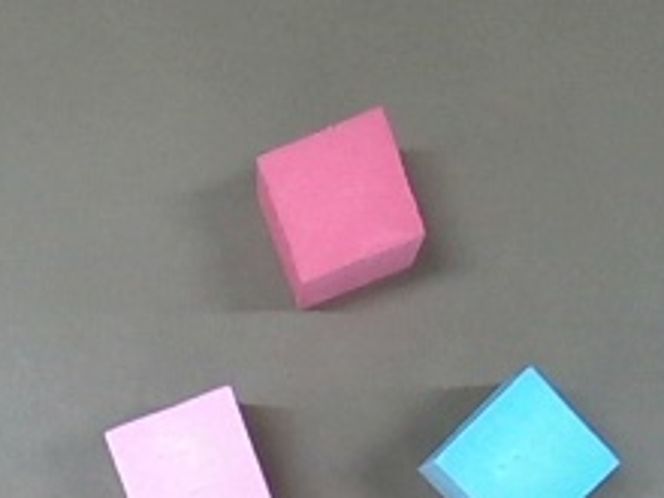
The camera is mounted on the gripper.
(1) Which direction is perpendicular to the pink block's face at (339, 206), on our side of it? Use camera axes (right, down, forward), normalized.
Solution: x=0.02, y=-0.22, z=-0.98
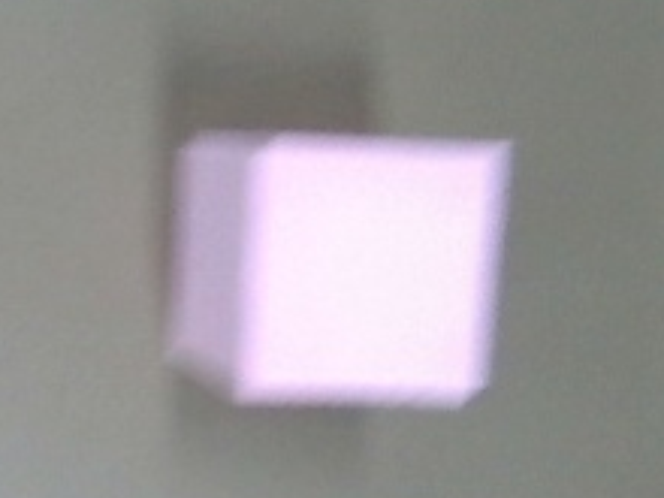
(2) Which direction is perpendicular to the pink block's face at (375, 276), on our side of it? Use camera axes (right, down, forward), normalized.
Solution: x=0.41, y=0.09, z=-0.91
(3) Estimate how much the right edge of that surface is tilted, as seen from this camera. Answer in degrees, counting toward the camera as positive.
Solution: -26
